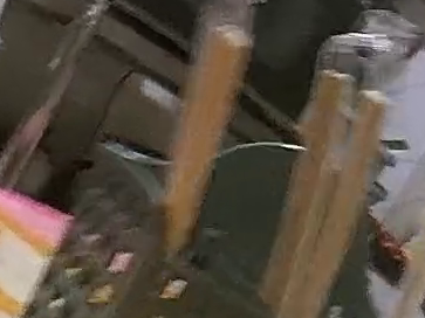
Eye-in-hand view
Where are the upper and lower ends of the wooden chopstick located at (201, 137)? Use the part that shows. (230, 25) and (166, 250)
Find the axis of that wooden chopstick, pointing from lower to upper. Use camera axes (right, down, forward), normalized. x=0.29, y=-0.80, z=-0.52
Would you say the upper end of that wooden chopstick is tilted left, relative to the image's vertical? no
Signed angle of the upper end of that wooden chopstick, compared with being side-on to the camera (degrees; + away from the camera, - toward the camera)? -31
